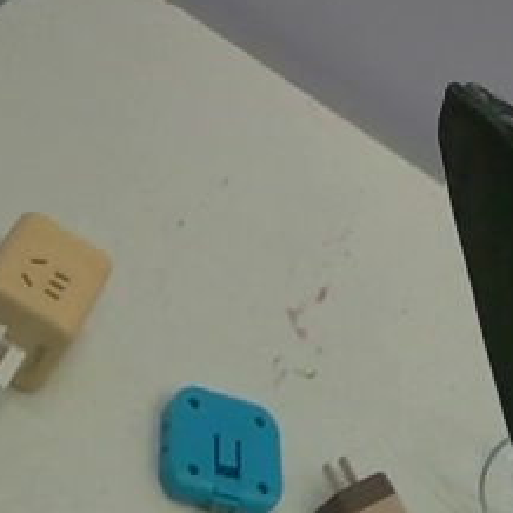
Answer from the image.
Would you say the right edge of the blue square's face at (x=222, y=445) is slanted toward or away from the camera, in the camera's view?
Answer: away
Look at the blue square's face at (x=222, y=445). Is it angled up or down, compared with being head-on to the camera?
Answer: up
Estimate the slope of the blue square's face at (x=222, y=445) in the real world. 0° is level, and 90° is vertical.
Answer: 1 degree
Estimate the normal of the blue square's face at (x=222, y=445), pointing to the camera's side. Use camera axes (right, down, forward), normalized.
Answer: x=0.47, y=-0.57, z=-0.67
